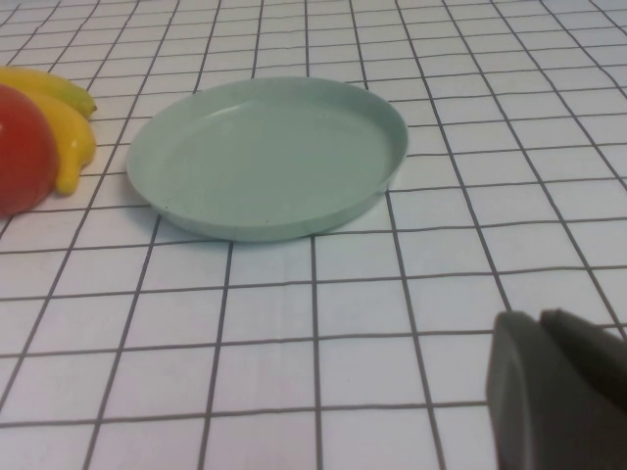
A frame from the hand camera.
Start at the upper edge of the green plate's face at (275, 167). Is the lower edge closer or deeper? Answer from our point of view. closer
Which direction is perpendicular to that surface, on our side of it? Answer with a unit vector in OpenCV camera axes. [-0.06, -0.76, -0.65]
